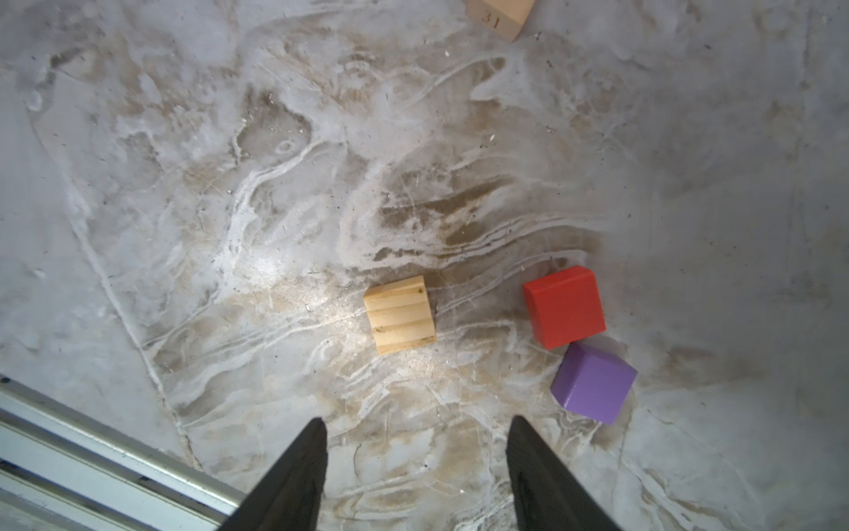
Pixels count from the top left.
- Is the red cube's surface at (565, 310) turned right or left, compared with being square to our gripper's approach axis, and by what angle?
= Left by 1 degree
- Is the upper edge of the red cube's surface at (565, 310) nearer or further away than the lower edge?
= Nearer
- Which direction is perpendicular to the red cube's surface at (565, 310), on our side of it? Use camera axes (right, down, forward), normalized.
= [0.01, 0.19, -0.98]
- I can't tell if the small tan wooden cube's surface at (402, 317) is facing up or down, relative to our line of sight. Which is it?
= Down
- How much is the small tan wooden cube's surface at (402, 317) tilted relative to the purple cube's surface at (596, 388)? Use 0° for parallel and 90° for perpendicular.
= 2 degrees
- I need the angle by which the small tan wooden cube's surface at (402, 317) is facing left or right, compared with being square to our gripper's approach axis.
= Left by 1 degree
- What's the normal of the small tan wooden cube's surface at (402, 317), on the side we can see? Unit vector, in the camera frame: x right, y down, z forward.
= [0.02, 0.18, -0.98]
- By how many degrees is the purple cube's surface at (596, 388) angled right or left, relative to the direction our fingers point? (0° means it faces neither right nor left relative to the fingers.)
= 0 degrees
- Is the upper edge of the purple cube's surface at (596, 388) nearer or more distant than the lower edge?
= Nearer
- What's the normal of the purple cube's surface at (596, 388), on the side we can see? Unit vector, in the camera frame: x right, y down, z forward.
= [0.02, 0.21, -0.98]
